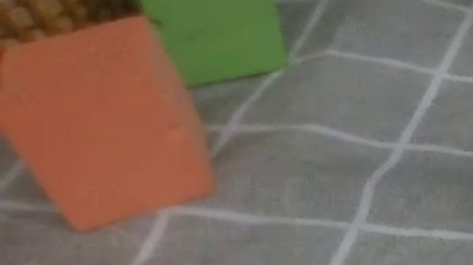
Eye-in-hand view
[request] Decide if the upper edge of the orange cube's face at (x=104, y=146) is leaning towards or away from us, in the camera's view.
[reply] Towards.
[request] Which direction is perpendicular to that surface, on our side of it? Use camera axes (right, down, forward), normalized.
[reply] x=0.24, y=0.54, z=-0.81
